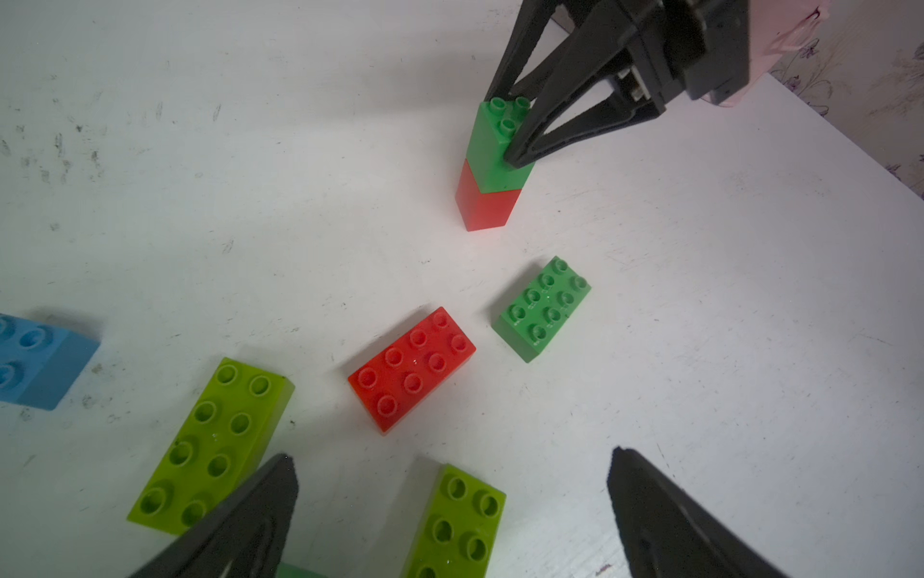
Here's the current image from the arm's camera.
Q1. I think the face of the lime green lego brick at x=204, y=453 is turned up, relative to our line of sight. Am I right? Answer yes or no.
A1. Yes

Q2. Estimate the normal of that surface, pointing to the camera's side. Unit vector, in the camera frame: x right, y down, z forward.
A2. (0.16, -0.52, -0.84)

